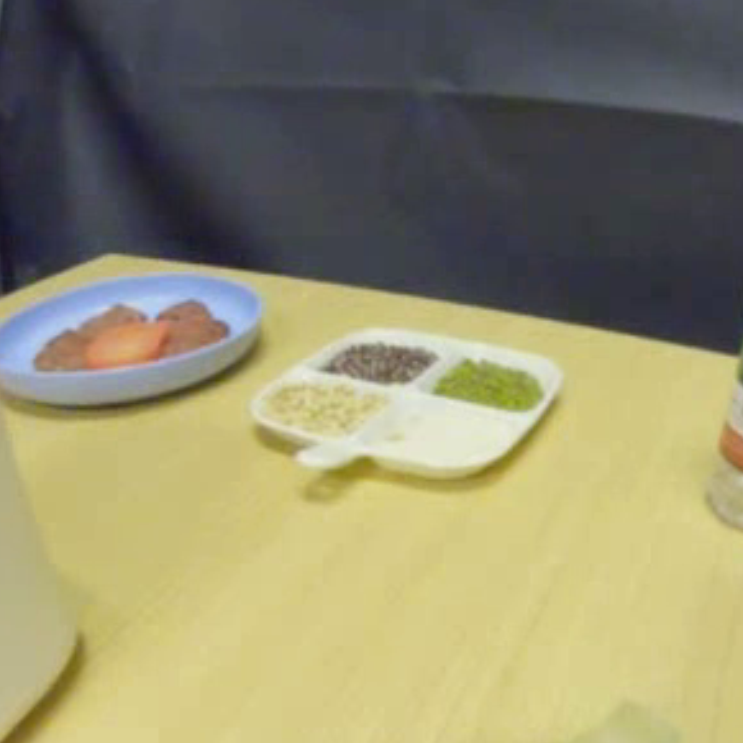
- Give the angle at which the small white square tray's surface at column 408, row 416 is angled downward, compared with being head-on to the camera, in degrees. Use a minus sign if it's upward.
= -59
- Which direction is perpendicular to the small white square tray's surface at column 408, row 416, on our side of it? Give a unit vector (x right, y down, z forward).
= (-0.02, -0.89, -0.46)
